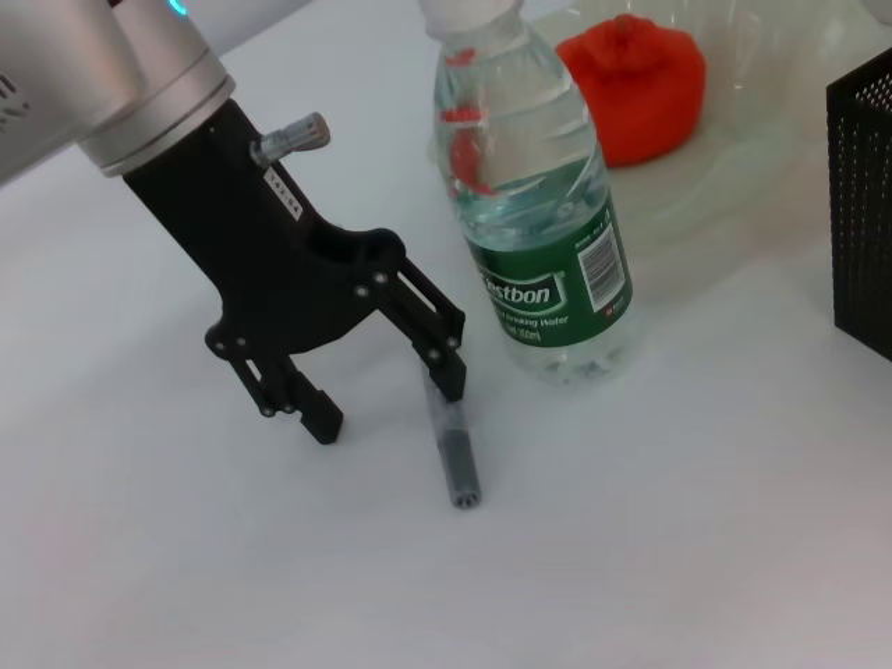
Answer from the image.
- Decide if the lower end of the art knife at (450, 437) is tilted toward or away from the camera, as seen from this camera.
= toward the camera
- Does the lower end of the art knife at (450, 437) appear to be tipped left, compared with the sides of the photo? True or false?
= false
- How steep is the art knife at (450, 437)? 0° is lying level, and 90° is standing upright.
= 6 deg
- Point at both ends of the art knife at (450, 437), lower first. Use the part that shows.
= (471, 507) and (430, 369)
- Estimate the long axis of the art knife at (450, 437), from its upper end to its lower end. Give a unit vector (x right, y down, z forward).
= [0.19, 0.55, -0.82]
